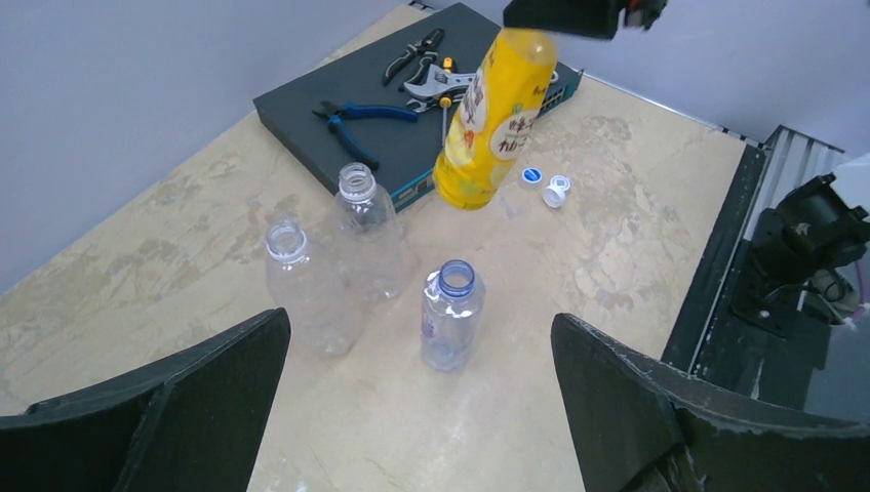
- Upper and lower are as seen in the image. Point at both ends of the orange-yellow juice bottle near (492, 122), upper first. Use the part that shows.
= (534, 28) and (455, 206)
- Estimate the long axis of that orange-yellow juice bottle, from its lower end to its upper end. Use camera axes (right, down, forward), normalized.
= [0.27, -0.63, -0.73]
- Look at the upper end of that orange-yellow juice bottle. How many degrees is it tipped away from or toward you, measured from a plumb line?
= 10 degrees away
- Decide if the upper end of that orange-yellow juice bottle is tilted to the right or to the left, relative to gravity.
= right
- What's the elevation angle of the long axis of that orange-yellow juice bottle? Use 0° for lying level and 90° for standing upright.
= 74 degrees
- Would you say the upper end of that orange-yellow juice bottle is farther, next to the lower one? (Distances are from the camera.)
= nope
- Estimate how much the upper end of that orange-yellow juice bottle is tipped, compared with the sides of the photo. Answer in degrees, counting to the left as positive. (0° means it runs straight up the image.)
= -24
